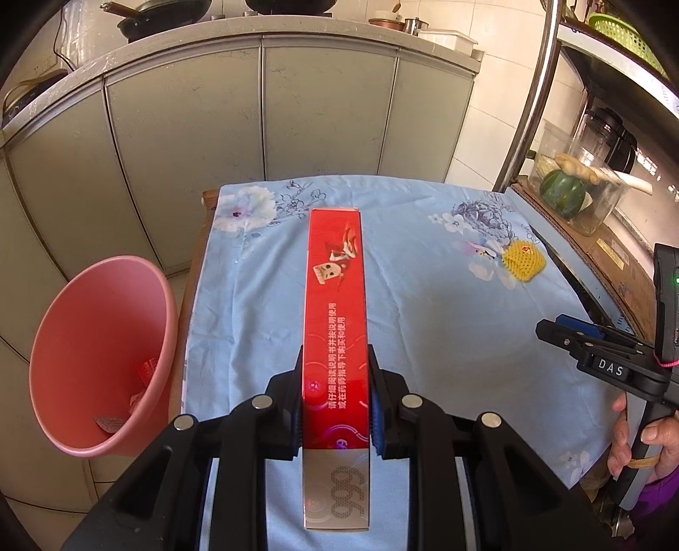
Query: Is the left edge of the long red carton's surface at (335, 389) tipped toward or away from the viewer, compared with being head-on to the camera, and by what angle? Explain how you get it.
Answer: Normal (right, down, forward): [0.08, -0.41, -0.91]
Result: 4° toward
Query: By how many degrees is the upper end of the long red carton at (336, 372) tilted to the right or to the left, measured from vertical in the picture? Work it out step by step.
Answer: Ends: upper (335, 207); lower (337, 532)
Result: 0°
